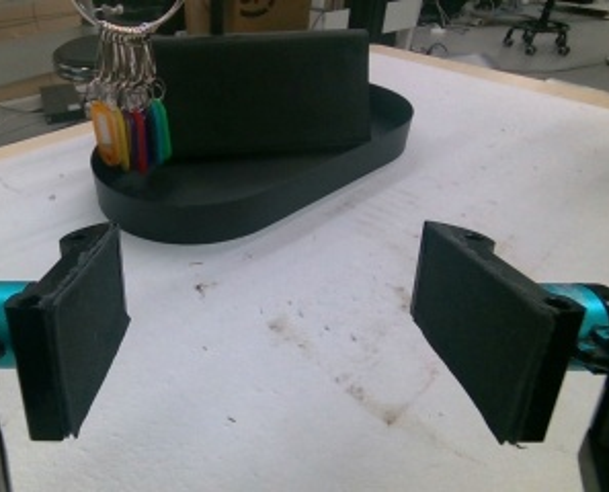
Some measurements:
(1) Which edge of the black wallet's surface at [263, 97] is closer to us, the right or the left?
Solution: left
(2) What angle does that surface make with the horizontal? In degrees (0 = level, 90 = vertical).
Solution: 64 degrees
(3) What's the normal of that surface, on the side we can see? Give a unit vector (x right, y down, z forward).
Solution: [0.28, 0.20, -0.94]
